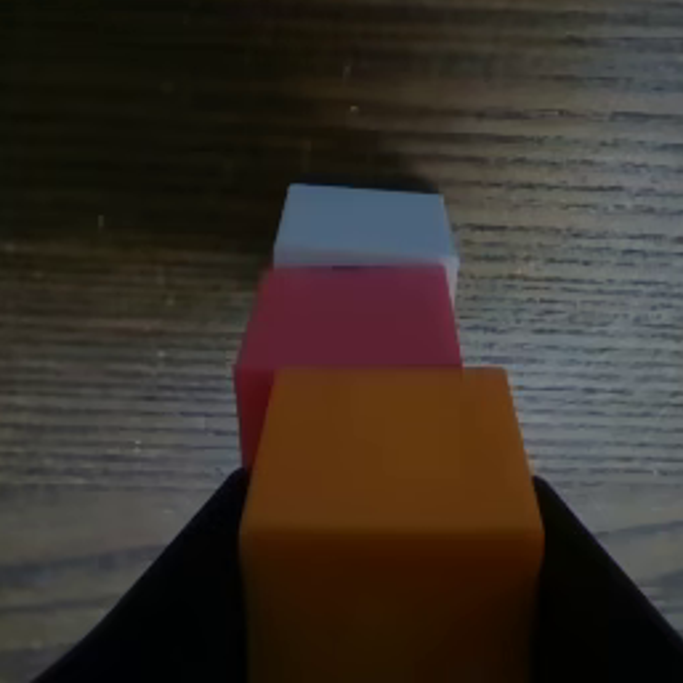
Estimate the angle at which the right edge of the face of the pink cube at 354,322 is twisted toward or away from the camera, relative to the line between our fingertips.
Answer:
1° away
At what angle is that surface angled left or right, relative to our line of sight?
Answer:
1° left
